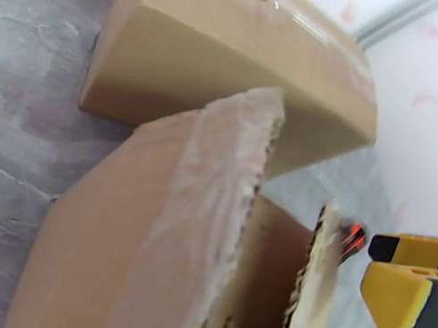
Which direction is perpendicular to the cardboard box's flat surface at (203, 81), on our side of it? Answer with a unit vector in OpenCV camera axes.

(-0.12, 0.90, -0.41)

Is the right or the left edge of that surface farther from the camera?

Left.

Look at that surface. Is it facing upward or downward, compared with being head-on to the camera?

Down.

